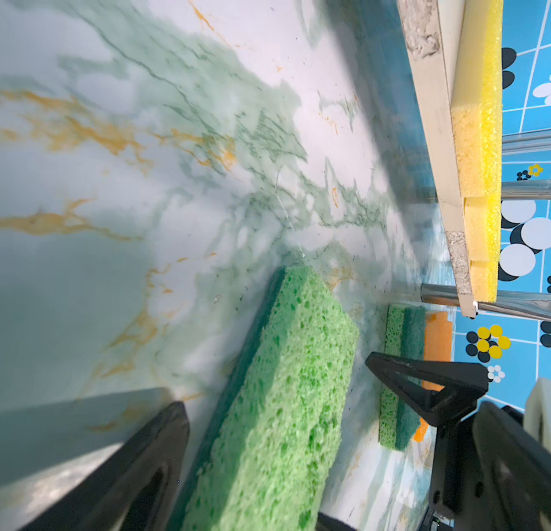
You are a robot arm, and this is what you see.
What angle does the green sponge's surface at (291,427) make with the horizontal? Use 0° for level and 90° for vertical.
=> 4°
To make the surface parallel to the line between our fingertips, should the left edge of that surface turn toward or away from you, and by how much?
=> turn it 60° away from me
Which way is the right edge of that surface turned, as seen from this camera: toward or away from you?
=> away
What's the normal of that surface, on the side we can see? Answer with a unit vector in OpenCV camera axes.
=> x=0.77, y=-0.01, z=-0.64
